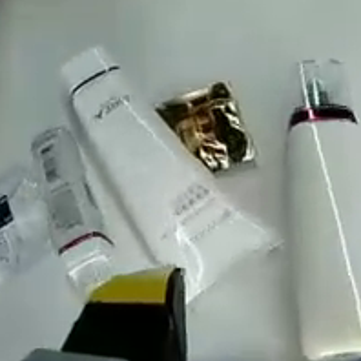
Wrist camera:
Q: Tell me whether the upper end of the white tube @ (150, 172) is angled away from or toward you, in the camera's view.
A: Away from me.
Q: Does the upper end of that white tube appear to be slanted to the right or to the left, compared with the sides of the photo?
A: To the left.
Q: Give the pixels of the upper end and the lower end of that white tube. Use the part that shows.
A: (75, 57) and (239, 277)
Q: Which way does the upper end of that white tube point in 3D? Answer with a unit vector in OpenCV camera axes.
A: (-0.58, -0.72, 0.39)
